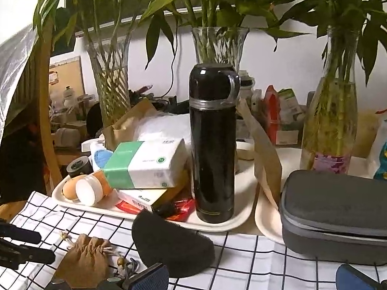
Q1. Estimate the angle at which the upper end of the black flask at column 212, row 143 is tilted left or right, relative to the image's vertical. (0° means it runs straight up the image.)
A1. 1° left.

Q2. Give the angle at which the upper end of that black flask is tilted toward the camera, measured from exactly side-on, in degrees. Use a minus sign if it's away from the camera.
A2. 29

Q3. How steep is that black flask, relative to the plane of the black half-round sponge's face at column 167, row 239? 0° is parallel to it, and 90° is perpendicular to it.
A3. 79°.

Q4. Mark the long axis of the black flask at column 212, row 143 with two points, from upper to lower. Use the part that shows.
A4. column 213, row 63 and column 215, row 223

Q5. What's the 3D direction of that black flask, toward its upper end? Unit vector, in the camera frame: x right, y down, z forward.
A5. (-0.06, -0.89, -0.45)

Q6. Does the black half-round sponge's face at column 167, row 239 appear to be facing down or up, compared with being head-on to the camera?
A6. Up.

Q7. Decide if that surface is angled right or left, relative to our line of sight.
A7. Left.

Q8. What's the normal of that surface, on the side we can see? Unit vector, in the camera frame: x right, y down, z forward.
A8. (-0.15, -0.79, -0.59)

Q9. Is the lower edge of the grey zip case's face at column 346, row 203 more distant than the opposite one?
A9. No.

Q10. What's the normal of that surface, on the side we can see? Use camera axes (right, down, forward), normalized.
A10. (-0.12, -0.92, -0.37)

